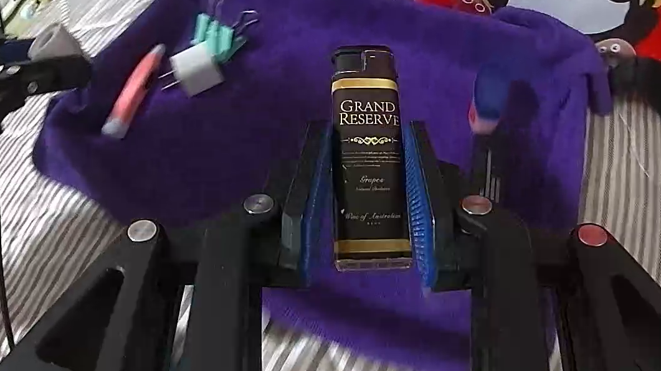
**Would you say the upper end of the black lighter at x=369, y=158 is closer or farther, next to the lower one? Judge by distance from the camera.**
farther

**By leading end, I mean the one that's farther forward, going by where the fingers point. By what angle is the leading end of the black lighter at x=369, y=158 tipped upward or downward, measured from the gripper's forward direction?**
42 degrees up

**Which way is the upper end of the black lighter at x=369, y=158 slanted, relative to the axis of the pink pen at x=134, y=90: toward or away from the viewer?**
toward

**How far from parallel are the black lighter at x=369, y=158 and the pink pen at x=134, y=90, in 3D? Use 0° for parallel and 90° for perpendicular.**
15 degrees

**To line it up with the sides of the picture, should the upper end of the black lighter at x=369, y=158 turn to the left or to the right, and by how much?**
turn it 3 degrees right

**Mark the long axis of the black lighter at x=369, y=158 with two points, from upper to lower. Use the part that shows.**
x=363, y=45 and x=375, y=269

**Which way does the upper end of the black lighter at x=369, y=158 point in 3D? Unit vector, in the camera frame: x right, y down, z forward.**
[-0.01, -0.98, 0.18]

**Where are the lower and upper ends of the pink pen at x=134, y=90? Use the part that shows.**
x=110, y=139 and x=160, y=43

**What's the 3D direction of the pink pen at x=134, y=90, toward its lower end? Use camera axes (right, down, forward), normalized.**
[-0.20, 0.93, -0.31]

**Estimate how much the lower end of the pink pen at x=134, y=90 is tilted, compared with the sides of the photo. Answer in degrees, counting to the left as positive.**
28

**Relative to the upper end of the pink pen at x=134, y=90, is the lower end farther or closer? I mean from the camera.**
closer

